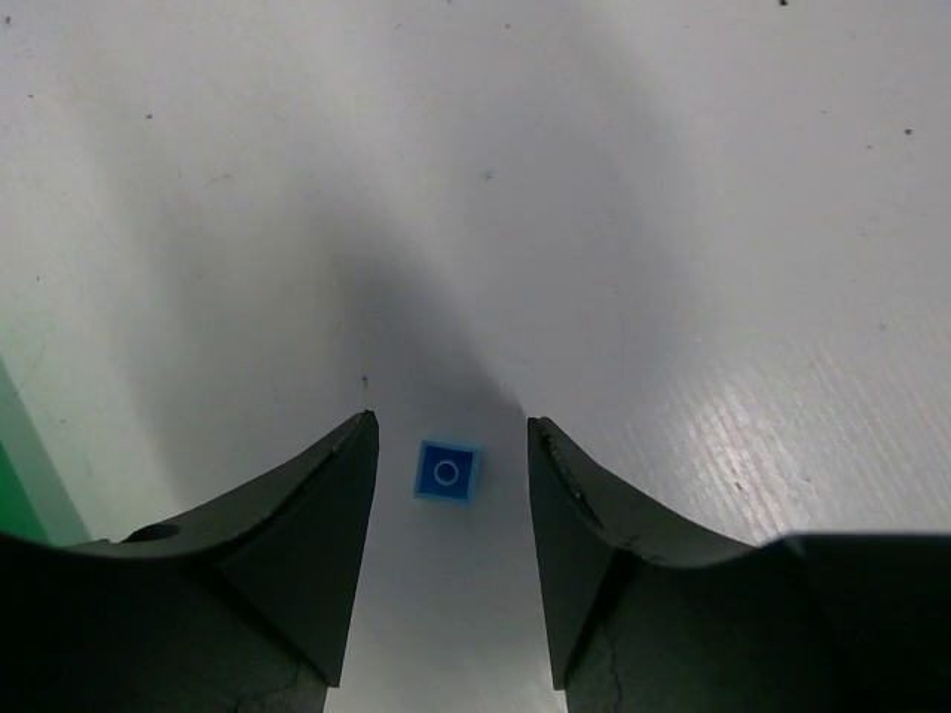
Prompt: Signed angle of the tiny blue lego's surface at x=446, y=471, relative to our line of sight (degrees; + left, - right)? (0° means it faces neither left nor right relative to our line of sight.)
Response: 8

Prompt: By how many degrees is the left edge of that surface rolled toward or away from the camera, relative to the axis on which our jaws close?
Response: 5 degrees away from the camera

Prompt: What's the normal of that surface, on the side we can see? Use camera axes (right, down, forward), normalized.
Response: [-0.09, -0.01, -1.00]

